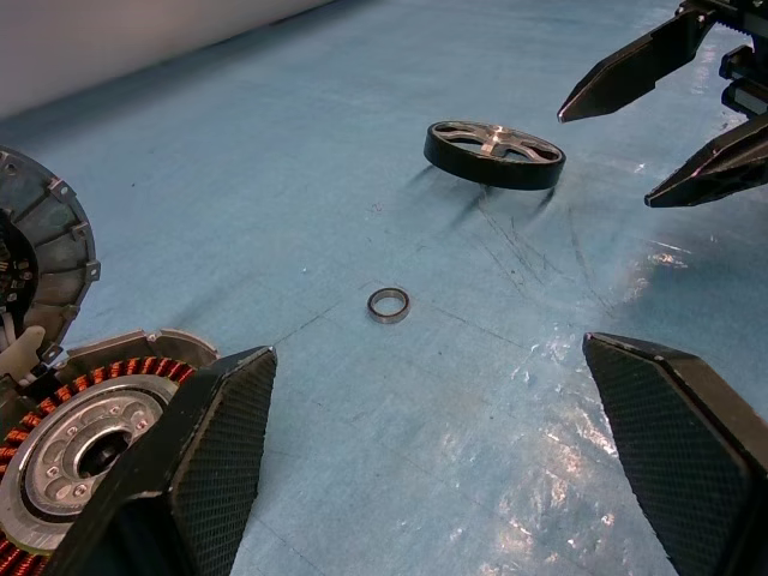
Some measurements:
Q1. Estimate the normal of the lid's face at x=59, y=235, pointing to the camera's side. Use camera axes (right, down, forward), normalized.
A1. (0.61, 0.50, -0.62)

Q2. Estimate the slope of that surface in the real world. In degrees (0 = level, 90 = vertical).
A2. 88 degrees

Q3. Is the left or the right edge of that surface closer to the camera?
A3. left

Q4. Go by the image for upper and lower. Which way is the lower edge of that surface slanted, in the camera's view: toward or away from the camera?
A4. away

